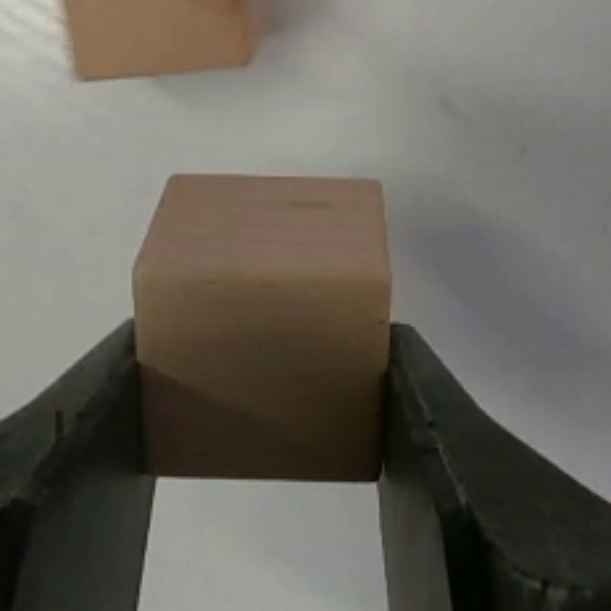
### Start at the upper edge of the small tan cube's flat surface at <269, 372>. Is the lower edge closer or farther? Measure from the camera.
farther

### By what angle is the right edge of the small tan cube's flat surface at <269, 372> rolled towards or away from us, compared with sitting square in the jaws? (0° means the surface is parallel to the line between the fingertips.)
0°

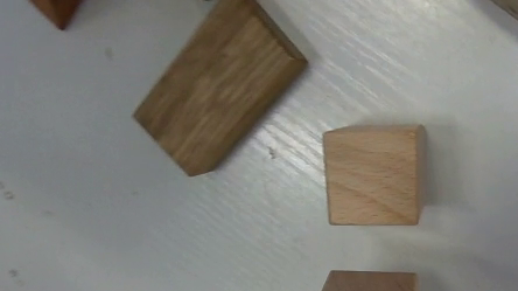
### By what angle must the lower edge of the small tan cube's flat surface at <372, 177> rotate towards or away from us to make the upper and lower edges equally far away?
turn it 8° towards us

